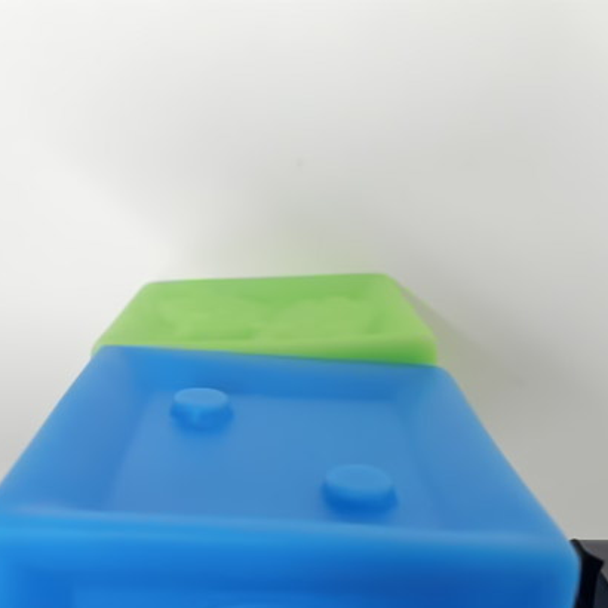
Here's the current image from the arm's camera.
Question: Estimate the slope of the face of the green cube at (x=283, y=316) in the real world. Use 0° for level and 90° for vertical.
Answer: 87°.

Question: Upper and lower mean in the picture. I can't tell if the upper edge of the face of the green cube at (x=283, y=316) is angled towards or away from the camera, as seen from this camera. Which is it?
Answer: Away.

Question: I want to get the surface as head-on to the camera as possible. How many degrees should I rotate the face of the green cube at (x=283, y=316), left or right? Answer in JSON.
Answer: {"turn": "right", "degrees": 3}

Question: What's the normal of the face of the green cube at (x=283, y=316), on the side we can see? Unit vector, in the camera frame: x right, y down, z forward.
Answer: (-0.01, -0.97, -0.25)

